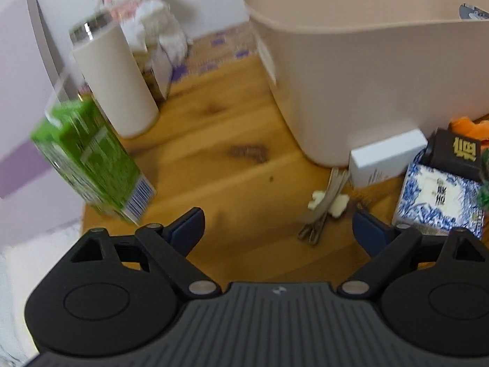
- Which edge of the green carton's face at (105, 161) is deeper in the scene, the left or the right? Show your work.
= Normal (right, down, forward): x=0.91, y=0.09, z=-0.39
Result: The right edge
